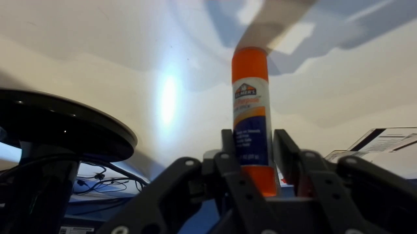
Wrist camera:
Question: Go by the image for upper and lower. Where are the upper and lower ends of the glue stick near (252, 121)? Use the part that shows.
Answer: (245, 48) and (259, 196)

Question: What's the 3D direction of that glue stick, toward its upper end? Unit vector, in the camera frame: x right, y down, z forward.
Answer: x=-0.03, y=-0.94, z=0.35

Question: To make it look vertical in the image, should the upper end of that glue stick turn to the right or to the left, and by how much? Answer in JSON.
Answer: {"turn": "right", "degrees": 5}

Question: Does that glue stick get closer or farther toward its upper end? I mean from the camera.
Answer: farther

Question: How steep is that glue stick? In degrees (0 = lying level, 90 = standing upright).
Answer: 81°

